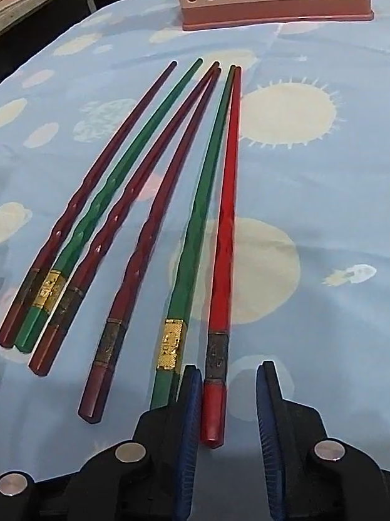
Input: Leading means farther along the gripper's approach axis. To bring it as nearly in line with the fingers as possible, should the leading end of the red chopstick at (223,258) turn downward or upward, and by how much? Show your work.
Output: Ends: upper (237,69); lower (211,448)
Axis, lower to upper (right, down, forward): (0.10, -0.81, 0.58)
Fingers: (0.09, -0.20, 0.98)
Result: turn it down by 43°
